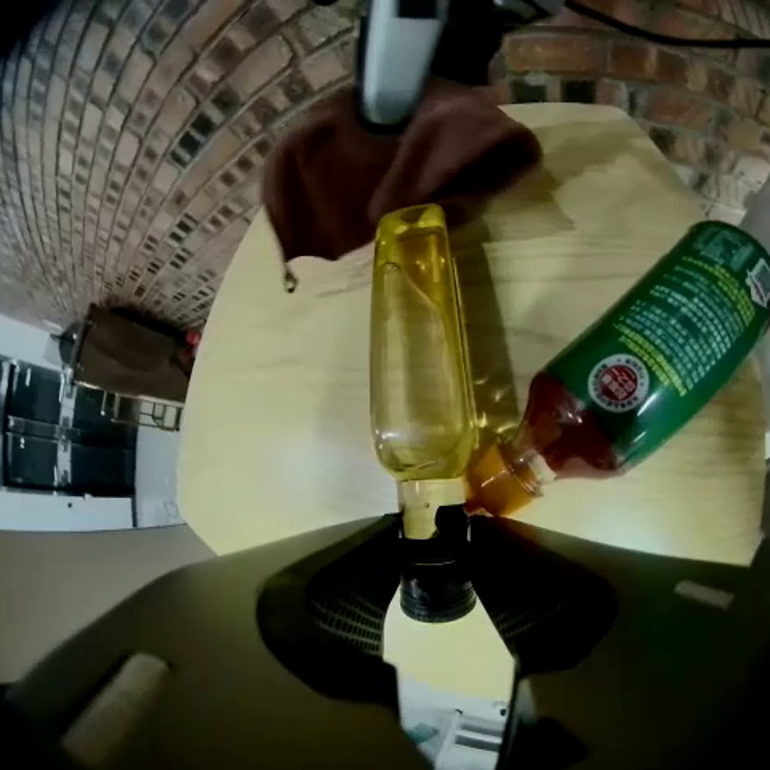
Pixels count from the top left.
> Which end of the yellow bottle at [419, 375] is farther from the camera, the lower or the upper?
upper
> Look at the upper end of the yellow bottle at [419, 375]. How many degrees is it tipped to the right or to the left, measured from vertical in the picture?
left by 3 deg
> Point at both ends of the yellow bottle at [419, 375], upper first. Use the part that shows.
[412, 205] and [428, 538]
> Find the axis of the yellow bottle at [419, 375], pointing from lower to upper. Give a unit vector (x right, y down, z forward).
x=-0.02, y=-0.98, z=0.21
